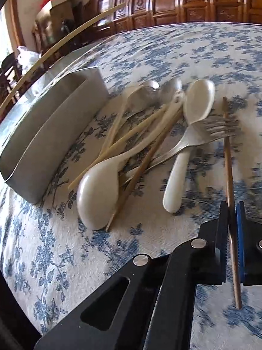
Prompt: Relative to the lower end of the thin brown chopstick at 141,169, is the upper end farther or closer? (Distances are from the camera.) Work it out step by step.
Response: Ends: upper 182,110; lower 106,231
Axis, lower to upper (right, down, forward): x=0.53, y=-0.79, z=0.30
Result: farther

